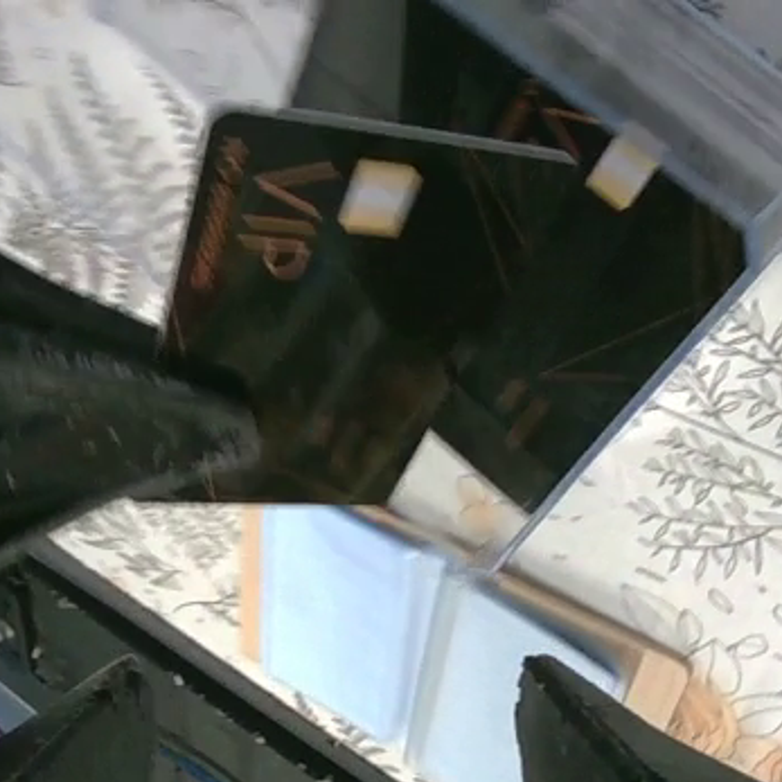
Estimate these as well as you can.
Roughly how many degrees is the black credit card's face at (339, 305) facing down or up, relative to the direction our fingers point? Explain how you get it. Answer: Normal (right, down, forward): [0.42, 0.65, -0.63]
Fingers: [-0.03, -0.65, 0.76]
Result: Down by 4 degrees
